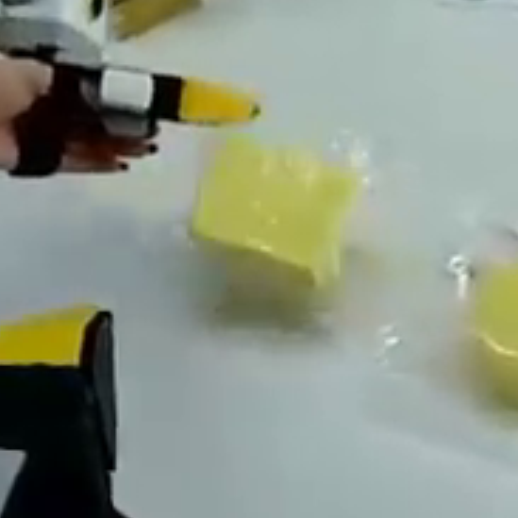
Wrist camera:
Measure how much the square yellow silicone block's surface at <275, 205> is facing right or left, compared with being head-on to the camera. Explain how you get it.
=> Normal (right, down, forward): [-0.22, -0.22, -0.95]
Result: 12 deg left
